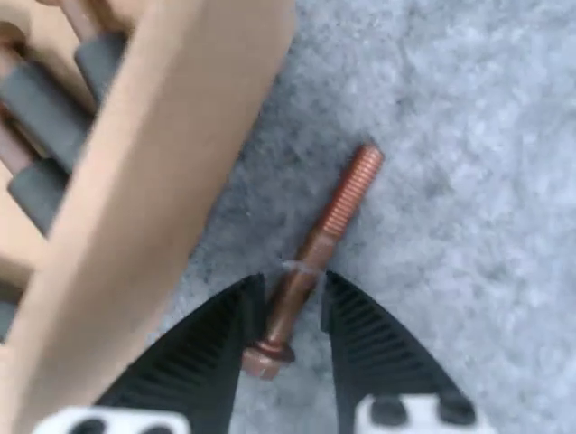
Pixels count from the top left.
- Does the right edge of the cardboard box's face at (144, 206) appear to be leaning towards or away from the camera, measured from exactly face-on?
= away from the camera
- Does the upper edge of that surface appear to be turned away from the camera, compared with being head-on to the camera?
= no
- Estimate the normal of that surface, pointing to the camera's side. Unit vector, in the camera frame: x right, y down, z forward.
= [0.88, 0.47, -0.07]
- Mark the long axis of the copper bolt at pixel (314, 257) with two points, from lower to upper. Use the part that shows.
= (251, 373) and (374, 144)
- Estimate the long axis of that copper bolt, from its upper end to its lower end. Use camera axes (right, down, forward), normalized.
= [-0.46, 0.88, 0.09]
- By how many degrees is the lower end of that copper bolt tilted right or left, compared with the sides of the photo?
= 28° left
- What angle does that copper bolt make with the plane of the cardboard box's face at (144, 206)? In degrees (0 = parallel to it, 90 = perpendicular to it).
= 0°
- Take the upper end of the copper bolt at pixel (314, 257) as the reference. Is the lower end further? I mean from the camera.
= yes
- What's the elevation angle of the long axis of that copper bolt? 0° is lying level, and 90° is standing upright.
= 4°
